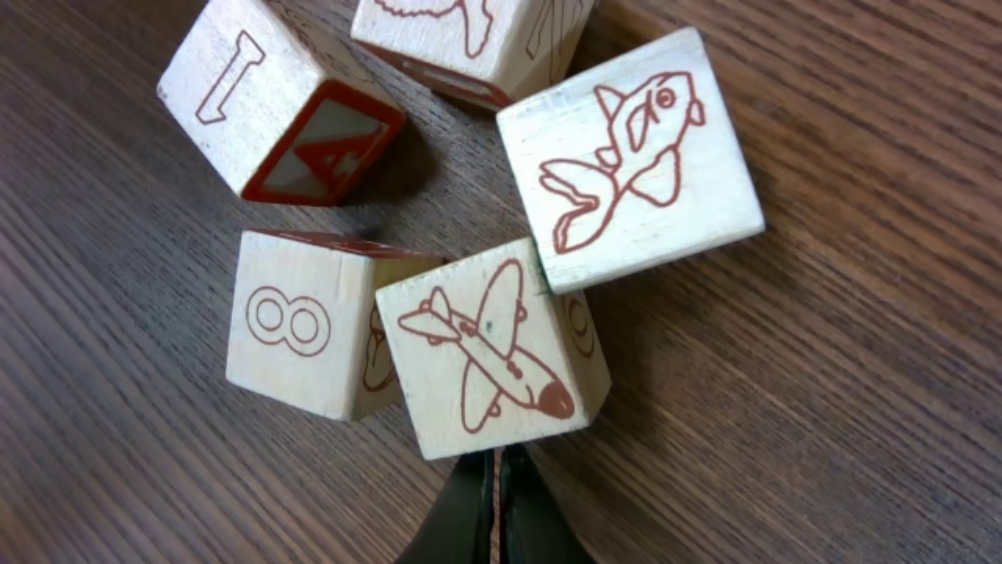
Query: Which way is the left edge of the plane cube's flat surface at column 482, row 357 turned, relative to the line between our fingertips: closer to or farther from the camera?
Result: farther
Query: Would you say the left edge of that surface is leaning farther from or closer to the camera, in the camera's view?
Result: farther
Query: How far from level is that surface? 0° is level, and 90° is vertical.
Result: 2 deg
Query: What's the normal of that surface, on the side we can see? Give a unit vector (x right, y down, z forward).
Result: [-0.29, 0.04, -0.96]
